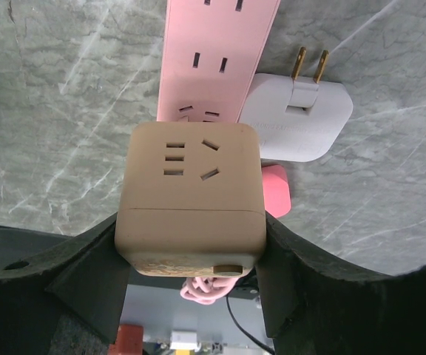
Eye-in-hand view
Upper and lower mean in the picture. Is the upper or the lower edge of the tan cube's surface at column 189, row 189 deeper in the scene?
Upper
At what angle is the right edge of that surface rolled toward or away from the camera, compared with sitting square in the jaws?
0 degrees
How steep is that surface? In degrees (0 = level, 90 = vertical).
77 degrees
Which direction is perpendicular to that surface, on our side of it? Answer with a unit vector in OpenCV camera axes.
(0.02, -0.45, -0.89)
